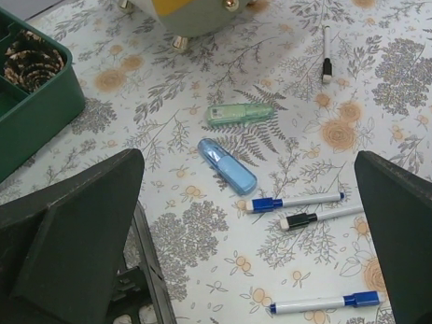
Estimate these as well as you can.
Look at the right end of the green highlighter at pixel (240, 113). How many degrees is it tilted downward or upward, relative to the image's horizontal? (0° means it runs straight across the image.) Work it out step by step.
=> Ends: right (274, 111); left (206, 116)
Result: 4 deg up.
